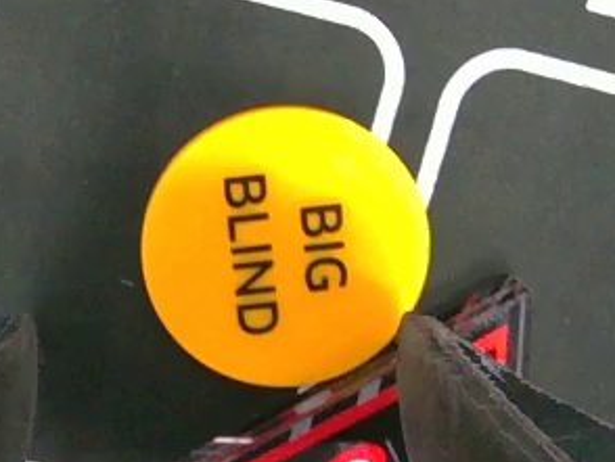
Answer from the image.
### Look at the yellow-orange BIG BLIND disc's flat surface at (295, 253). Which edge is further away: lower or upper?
lower

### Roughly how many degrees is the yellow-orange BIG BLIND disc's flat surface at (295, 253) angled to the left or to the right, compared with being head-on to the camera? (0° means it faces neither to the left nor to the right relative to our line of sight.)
right by 7°

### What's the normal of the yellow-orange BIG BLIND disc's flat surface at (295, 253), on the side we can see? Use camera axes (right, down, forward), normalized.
x=0.14, y=0.25, z=-0.96

